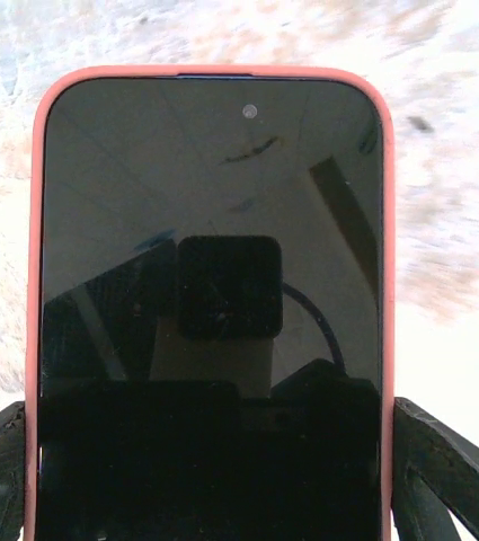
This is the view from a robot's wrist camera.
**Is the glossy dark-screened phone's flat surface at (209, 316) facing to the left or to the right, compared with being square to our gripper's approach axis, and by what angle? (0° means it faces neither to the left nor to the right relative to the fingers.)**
2° right

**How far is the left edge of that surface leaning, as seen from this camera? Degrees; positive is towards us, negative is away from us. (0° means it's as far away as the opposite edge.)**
2

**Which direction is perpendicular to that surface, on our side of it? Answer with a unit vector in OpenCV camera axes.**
[0.10, -0.05, -0.99]

